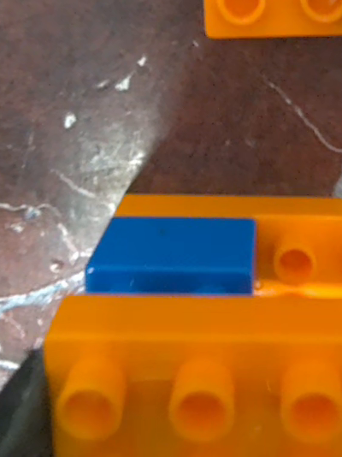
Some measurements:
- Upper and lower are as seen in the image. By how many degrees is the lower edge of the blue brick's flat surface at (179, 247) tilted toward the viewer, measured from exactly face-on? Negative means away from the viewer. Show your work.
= Normal (right, down, forward): x=-0.05, y=-0.84, z=-0.54
Result: 56
